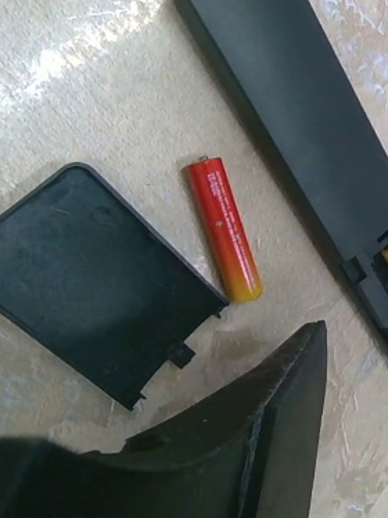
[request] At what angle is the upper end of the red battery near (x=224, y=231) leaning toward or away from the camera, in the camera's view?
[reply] 6 deg toward the camera
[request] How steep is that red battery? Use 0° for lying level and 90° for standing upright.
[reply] 1 deg
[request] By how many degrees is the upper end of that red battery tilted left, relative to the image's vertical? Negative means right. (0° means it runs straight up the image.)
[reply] 18
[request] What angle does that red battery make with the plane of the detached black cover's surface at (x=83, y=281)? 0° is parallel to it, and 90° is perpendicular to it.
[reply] 2 deg
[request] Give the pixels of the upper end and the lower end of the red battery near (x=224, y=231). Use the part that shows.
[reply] (x=201, y=158) and (x=247, y=301)
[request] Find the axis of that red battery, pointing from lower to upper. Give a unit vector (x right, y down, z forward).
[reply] (-0.31, -0.94, -0.13)
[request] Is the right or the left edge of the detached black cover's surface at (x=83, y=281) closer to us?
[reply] the left edge
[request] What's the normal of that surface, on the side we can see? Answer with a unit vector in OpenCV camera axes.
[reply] (0.34, 0.06, -0.94)
